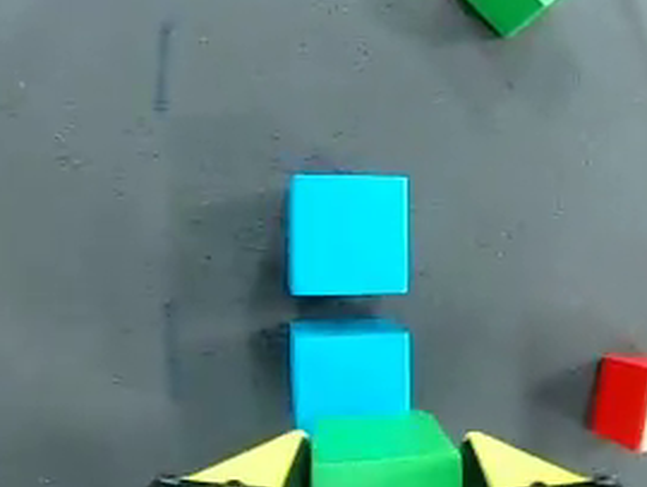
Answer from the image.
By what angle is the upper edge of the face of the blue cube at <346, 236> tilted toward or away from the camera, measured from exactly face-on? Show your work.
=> Normal (right, down, forward): [0.09, -0.03, -1.00]
Result: Away by 2 degrees.
